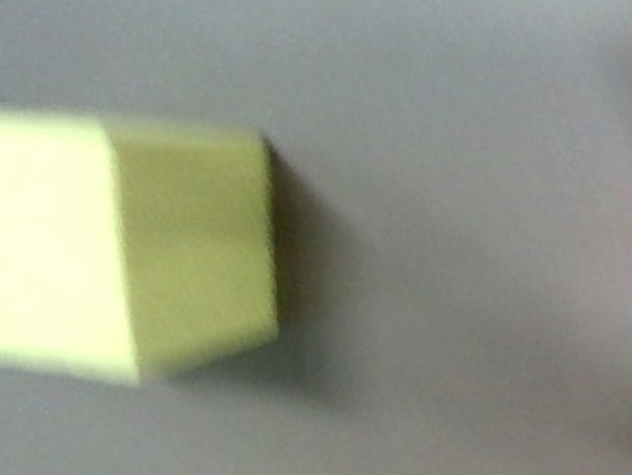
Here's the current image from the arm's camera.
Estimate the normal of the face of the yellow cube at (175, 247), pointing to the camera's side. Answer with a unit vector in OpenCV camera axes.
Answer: [0.86, 0.08, -0.51]
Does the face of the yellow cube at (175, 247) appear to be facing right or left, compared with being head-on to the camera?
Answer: Right
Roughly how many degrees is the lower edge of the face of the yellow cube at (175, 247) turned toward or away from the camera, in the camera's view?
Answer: 7° away
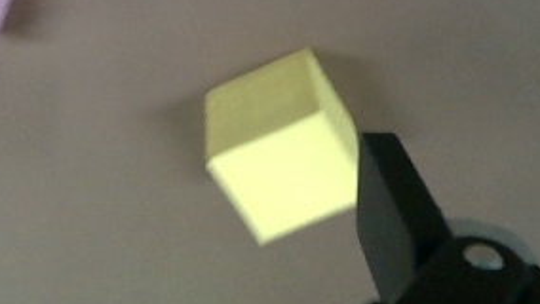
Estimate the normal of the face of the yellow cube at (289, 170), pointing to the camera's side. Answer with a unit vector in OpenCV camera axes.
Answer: [0.08, 0.62, -0.78]
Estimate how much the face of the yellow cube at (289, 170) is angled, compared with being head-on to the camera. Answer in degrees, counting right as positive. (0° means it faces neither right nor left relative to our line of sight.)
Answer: 7
